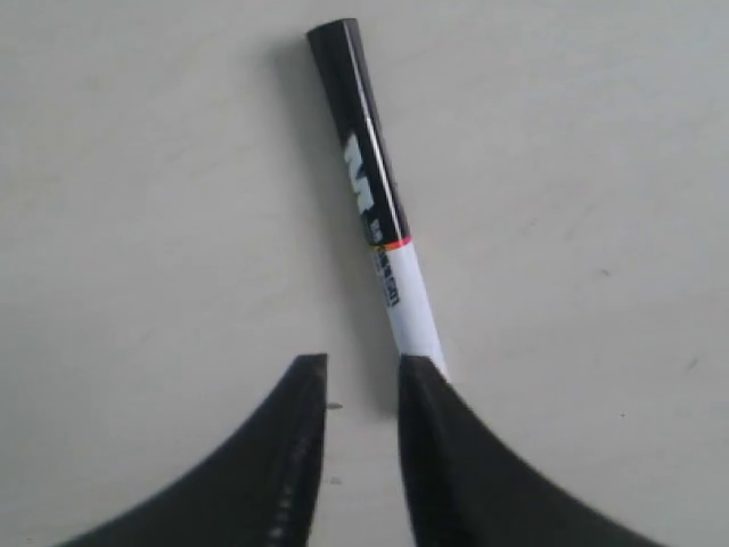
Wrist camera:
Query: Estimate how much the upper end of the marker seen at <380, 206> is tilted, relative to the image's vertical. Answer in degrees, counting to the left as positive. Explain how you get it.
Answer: Ends: upper <330, 22>; lower <428, 382>
Result: 15
